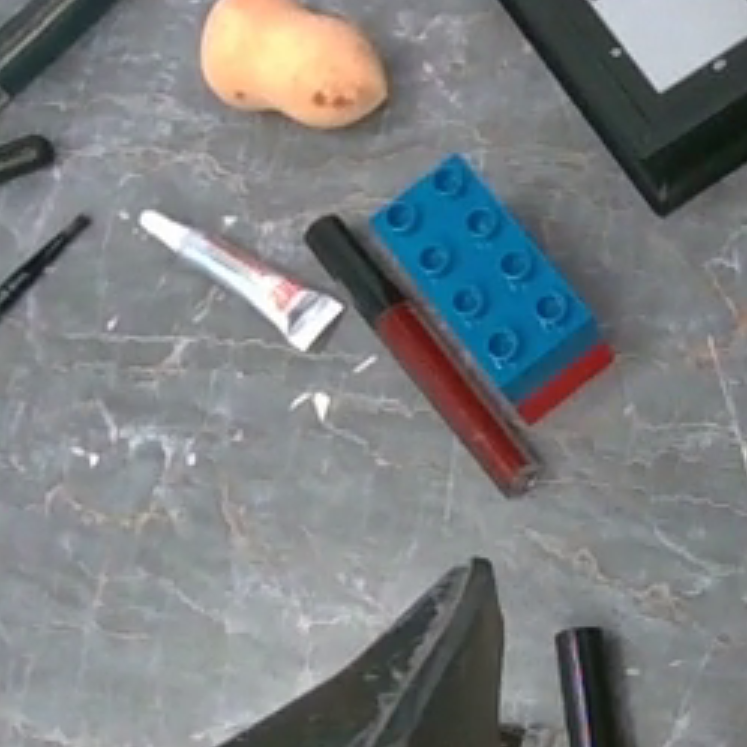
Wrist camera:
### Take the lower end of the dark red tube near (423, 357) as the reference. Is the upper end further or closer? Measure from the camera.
further

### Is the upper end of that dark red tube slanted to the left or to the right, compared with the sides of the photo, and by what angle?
to the left by 38 deg

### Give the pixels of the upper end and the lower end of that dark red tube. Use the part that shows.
(317, 222) and (526, 488)

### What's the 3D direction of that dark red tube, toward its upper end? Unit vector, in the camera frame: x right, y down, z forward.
[-0.54, -0.72, 0.43]

